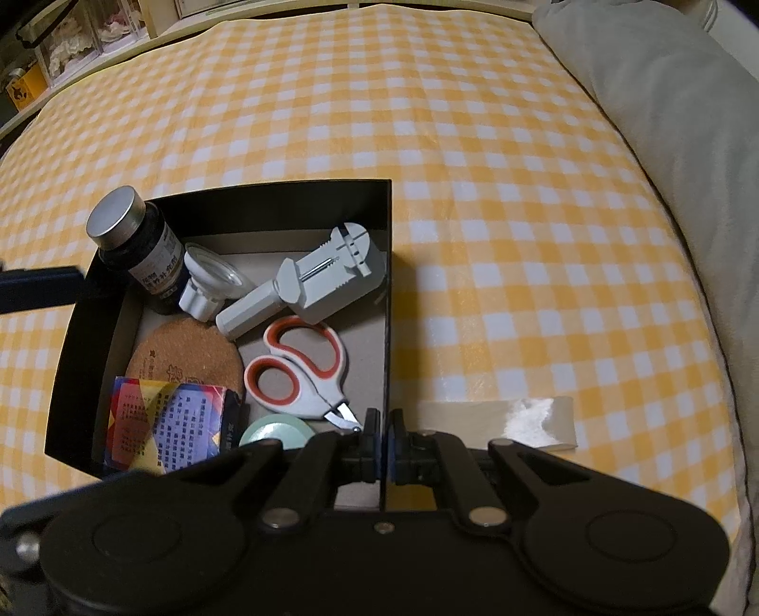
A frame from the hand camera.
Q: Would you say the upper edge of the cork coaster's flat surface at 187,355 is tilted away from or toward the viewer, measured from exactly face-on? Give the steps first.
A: Normal (right, down, forward): (-0.01, -0.45, -0.89)
Result: Away from the viewer.
